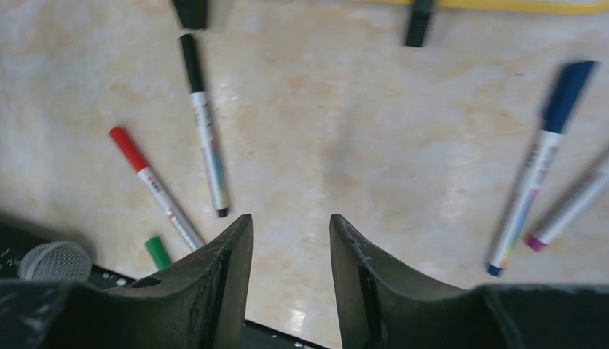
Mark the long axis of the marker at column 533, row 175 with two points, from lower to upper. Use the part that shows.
column 492, row 275 and column 579, row 60
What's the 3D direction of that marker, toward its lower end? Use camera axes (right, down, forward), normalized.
[-0.18, 0.95, 0.27]
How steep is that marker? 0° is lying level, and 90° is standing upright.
1 degree
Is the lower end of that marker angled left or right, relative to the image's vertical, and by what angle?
22 degrees left
